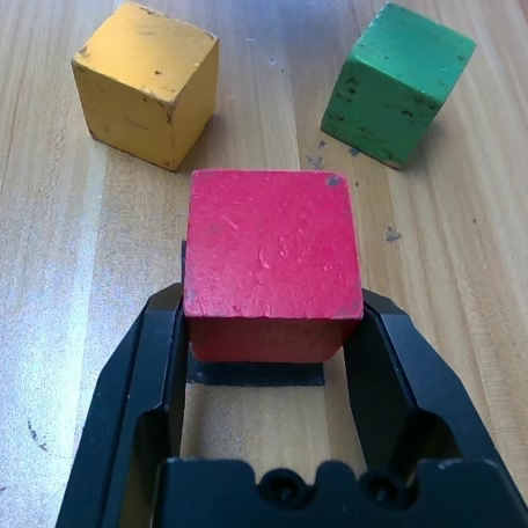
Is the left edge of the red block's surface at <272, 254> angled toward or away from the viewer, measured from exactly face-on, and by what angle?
Toward by 7 degrees
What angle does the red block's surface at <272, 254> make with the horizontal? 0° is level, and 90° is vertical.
4 degrees
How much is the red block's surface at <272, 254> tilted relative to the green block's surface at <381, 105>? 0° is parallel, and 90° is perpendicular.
88 degrees
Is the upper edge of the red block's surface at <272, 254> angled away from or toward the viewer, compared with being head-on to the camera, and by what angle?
Away by 28 degrees
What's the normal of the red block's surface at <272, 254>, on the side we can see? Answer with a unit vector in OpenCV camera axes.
[0.09, -0.44, -0.89]
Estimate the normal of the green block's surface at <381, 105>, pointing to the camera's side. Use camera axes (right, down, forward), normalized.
[-0.47, 0.75, -0.46]
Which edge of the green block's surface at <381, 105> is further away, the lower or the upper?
Lower
